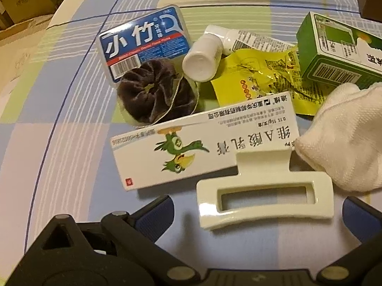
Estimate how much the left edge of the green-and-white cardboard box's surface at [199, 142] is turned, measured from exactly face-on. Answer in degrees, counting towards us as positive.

-8

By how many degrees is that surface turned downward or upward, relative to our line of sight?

Down by 5 deg

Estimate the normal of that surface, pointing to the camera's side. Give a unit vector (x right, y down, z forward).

(-0.17, 0.09, -0.98)

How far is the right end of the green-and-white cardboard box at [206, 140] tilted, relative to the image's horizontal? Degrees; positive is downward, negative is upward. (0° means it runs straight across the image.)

-18

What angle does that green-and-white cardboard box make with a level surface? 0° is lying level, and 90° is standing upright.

6 deg

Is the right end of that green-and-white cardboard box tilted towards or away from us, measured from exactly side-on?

Towards

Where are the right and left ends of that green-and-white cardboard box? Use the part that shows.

[295, 112] and [117, 170]

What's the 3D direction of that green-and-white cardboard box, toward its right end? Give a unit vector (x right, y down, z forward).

(0.93, -0.30, -0.19)

